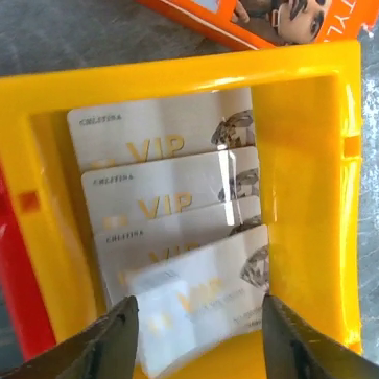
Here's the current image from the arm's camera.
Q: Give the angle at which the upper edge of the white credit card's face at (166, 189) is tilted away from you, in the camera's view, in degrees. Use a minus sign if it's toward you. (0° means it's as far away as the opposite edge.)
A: -12
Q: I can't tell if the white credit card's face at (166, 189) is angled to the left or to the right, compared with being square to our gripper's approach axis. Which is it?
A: right
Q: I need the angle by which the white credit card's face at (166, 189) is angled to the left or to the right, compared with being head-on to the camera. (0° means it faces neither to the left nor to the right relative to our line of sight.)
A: 11° right
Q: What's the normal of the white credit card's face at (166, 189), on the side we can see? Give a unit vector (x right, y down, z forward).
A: x=0.23, y=0.20, z=-0.95
